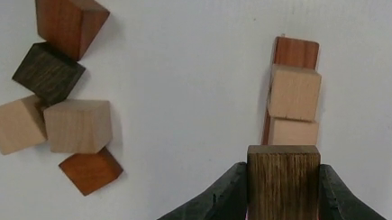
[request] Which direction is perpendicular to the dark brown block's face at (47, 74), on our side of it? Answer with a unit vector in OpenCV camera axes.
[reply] [-0.10, 0.24, -0.96]
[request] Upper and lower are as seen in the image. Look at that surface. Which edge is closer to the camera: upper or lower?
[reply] upper
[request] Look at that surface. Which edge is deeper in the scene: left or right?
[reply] left
